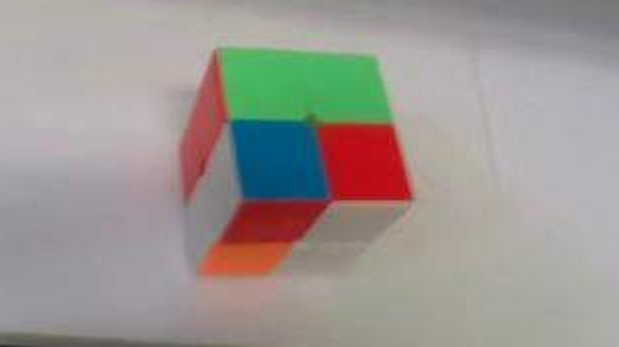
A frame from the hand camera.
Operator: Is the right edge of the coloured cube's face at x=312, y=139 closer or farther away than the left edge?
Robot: farther away
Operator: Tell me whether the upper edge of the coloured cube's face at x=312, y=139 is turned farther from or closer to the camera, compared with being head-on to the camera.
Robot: farther
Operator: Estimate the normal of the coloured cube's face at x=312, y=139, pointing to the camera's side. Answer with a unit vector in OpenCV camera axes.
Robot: x=0.37, y=-0.51, z=-0.77
